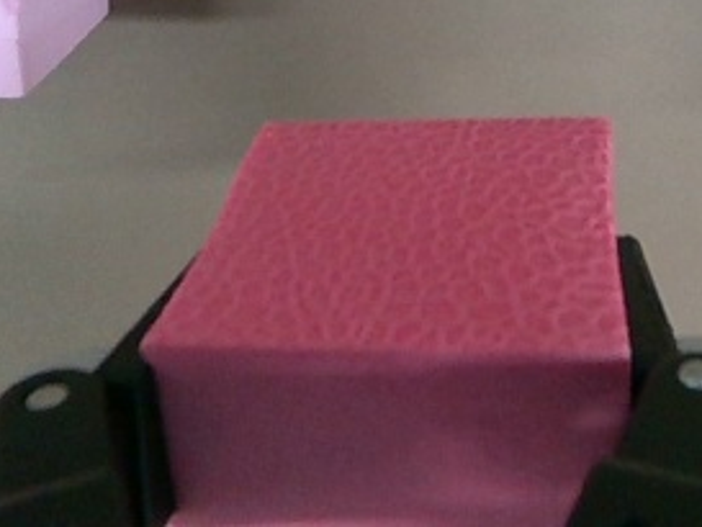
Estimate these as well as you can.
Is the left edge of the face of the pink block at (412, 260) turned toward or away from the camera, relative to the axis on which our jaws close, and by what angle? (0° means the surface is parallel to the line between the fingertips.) 3 degrees away from the camera.
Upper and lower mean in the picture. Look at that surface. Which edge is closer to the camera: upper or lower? The lower edge.
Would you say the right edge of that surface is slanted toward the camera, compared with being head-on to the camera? Yes.
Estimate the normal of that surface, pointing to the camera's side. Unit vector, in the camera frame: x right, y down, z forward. [-0.11, -0.82, -0.56]
